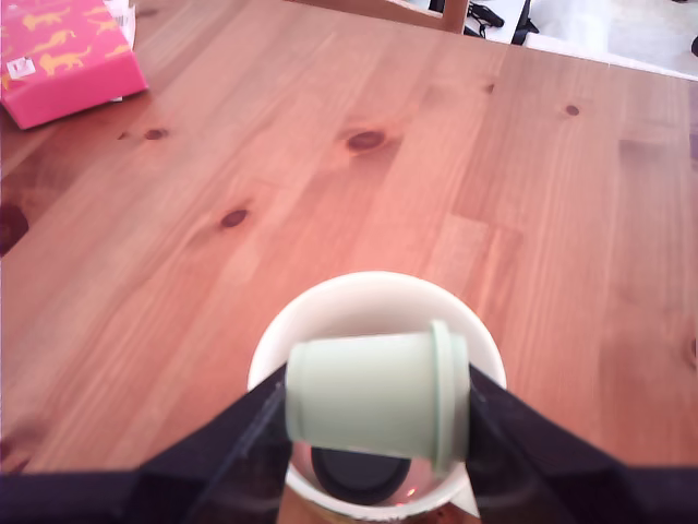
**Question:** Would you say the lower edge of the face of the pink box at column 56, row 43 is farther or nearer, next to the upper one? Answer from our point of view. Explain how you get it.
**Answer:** Normal (right, down, forward): [0.00, -0.57, -0.82]
Result: nearer

